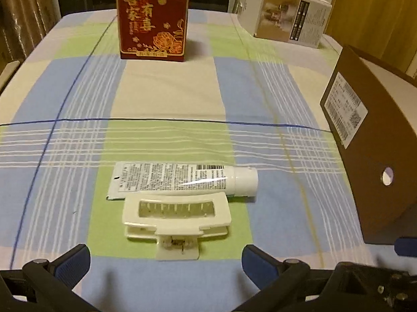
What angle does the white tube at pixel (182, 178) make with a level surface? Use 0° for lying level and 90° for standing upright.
12 degrees
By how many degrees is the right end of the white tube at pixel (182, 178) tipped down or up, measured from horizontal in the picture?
1 degree down
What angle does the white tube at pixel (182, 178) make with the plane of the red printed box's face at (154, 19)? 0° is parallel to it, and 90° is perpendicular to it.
4 degrees
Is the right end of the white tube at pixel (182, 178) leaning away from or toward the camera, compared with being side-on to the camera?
toward
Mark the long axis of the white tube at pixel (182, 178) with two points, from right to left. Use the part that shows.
(258, 180) and (106, 177)
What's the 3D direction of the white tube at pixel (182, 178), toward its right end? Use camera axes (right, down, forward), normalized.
x=1.00, y=0.01, z=-0.07
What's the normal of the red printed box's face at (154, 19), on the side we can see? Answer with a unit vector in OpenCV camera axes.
x=0.02, y=0.76, z=-0.65
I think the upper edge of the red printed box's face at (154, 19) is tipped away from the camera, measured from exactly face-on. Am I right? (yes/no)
no
